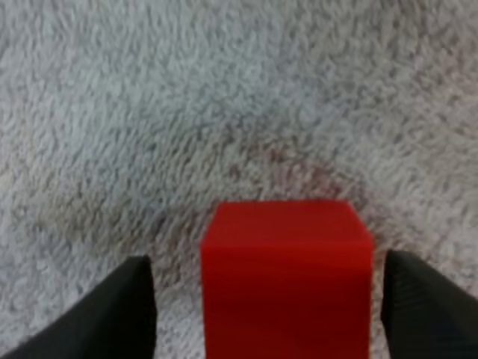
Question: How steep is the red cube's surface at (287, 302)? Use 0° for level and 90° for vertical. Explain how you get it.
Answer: Normal (right, down, forward): x=-0.06, y=0.23, z=-0.97
Up: x=-0.03, y=0.19, z=-0.98
Result: 3°.

